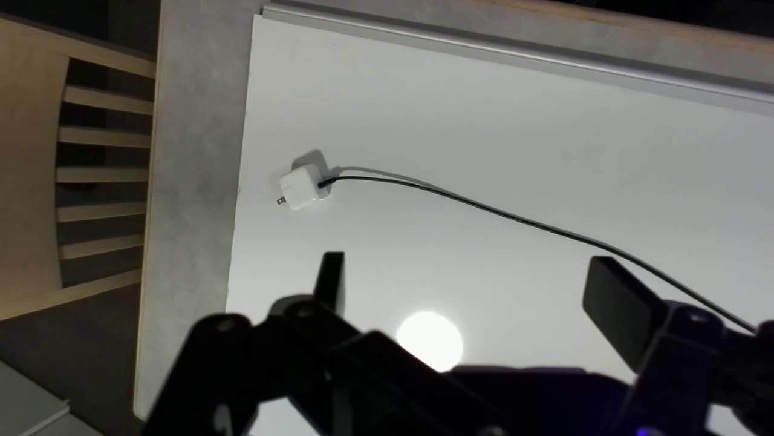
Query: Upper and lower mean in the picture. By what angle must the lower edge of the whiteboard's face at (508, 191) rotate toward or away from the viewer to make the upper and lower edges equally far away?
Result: turn it toward the viewer by 9 deg
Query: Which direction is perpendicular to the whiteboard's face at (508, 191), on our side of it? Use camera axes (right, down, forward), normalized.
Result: x=-0.37, y=0.21, z=-0.91
